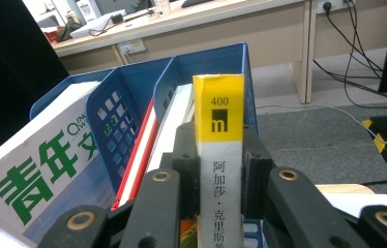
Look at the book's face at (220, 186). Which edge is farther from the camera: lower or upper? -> lower
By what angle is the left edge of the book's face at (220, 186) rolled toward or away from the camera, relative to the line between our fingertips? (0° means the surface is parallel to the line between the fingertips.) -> away by 1 deg
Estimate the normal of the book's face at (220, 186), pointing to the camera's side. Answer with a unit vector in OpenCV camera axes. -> x=0.00, y=0.18, z=-0.98
